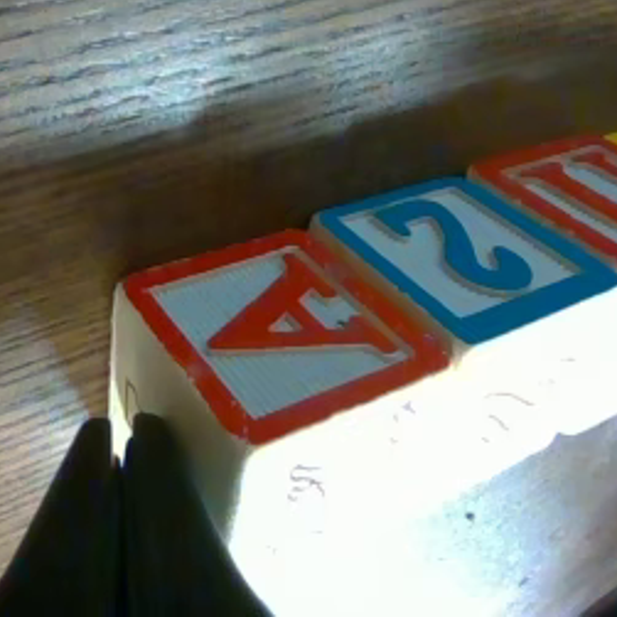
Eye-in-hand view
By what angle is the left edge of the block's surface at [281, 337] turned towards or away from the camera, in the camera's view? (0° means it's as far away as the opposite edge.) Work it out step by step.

Normal (right, down, forward): (0.14, -0.75, -0.65)
Result: 10 degrees towards

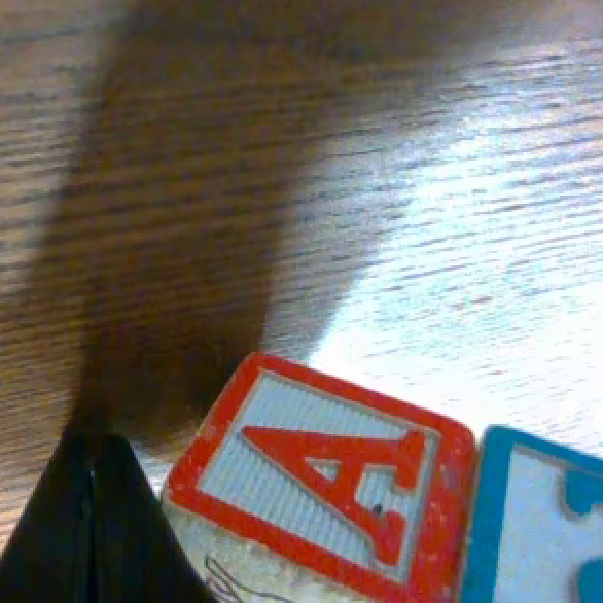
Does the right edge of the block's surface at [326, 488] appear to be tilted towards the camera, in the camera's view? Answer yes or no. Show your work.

Normal (right, down, forward): (0.20, -0.66, -0.73)
Result: no

